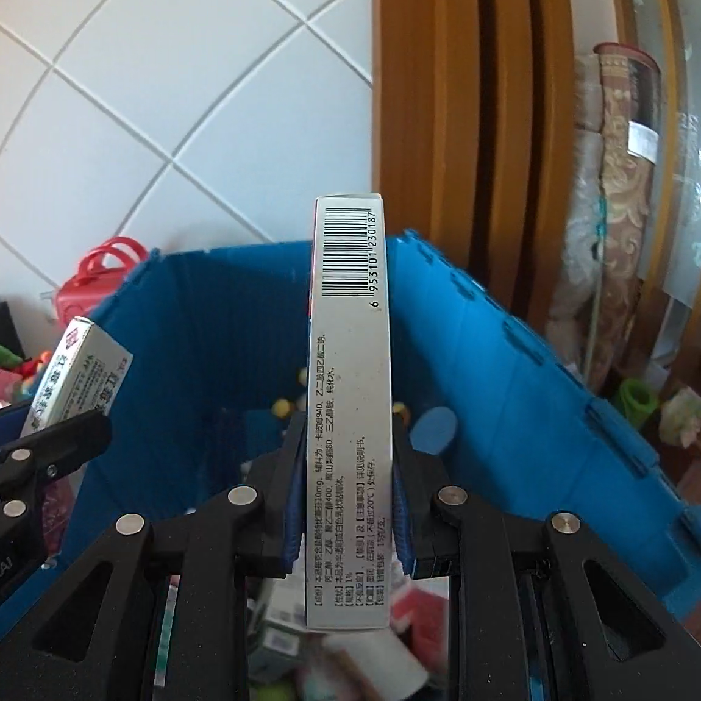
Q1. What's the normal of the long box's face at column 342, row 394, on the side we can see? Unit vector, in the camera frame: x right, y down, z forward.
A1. x=0.03, y=-0.27, z=-0.96

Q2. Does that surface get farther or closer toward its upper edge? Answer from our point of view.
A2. farther

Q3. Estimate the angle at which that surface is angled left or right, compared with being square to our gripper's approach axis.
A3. right by 1 degree

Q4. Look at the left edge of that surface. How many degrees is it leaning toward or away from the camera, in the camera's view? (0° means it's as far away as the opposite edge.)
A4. 0 degrees

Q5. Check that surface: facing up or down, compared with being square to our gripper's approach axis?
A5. up

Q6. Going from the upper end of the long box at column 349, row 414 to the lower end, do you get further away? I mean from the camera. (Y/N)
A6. N

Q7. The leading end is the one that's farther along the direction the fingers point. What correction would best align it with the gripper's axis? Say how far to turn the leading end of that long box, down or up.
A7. turn it down by 56 degrees

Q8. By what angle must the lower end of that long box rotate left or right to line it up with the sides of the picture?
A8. 0 degrees

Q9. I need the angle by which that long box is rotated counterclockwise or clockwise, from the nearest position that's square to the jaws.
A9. 0 degrees

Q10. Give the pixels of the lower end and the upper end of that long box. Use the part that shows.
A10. column 350, row 630 and column 348, row 194

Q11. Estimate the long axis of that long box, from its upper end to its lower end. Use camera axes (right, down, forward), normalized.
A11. x=0.01, y=0.96, z=-0.27

